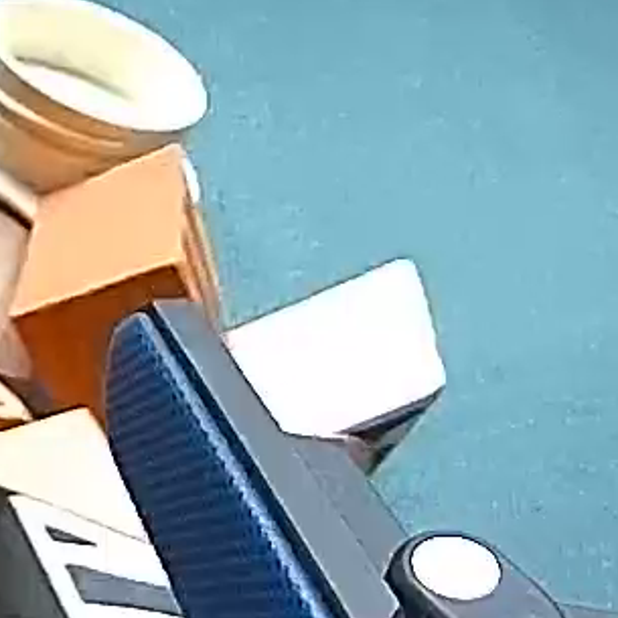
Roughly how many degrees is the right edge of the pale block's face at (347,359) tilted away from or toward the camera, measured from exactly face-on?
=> 21° toward the camera
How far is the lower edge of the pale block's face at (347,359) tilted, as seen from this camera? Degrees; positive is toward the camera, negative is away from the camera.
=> 31
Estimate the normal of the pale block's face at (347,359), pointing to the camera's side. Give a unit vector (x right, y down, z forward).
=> x=-0.34, y=-0.53, z=-0.78
